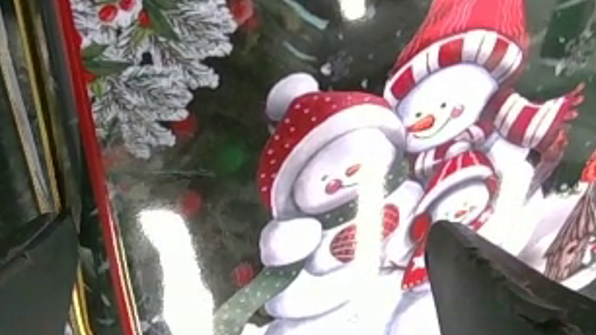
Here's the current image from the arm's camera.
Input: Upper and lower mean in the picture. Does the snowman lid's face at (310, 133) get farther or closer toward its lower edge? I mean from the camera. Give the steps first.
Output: Normal (right, down, forward): (0.49, 0.52, -0.70)
Result: Farther
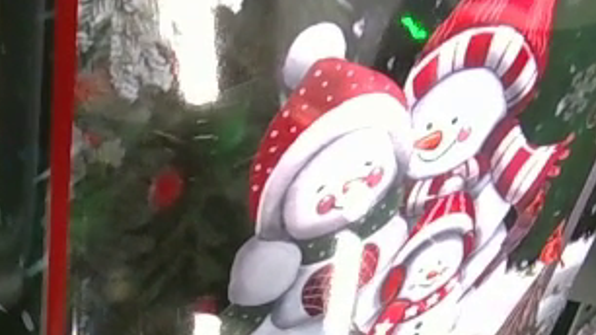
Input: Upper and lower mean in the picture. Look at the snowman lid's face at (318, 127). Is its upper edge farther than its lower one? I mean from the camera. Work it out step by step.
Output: Normal (right, down, forward): (0.65, 0.43, -0.63)
Result: No
